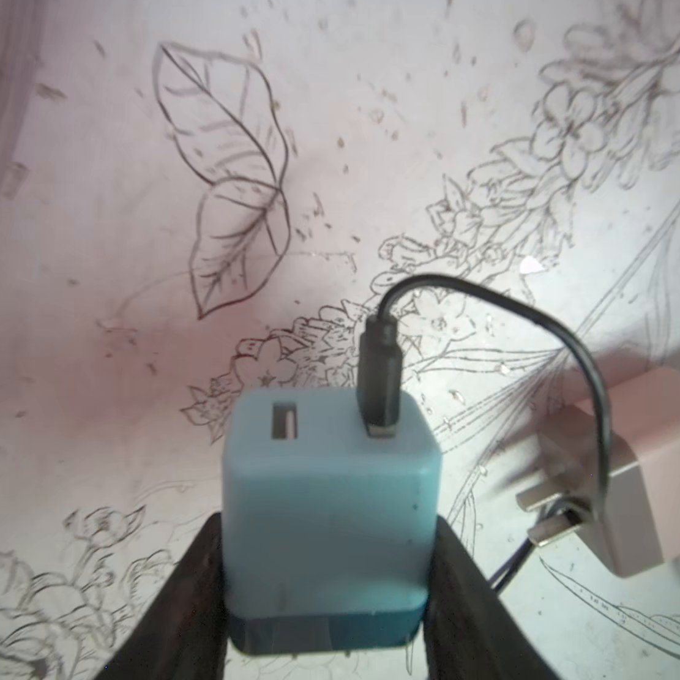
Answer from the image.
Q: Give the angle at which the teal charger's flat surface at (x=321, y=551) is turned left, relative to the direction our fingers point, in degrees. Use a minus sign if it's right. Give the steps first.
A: Normal (right, down, forward): x=0.09, y=0.35, z=-0.93
Fingers: x=-0.02, y=-0.52, z=0.85
Result: -4
